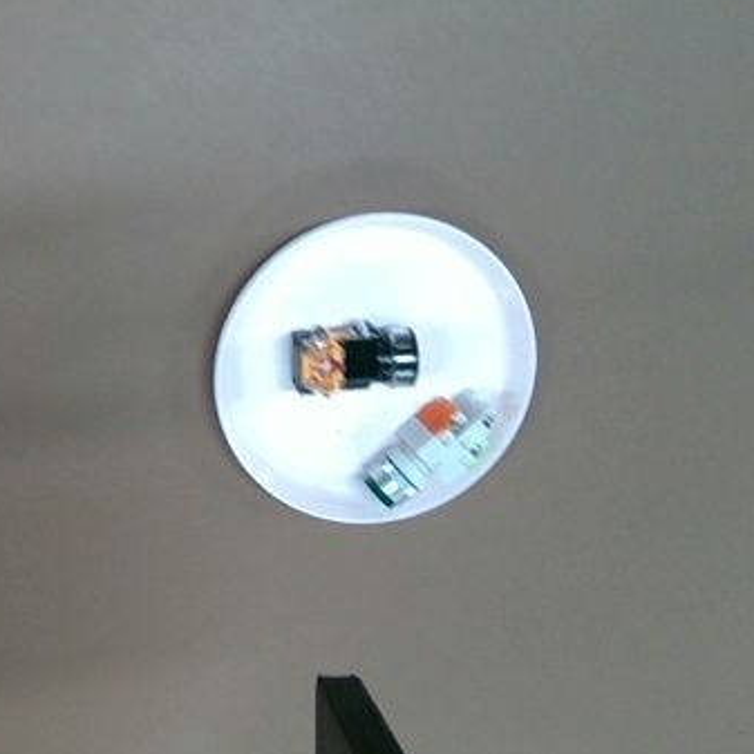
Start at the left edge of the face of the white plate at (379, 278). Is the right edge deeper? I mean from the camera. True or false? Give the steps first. Normal (right, down, forward): [0.30, 0.28, -0.91]
Result: true
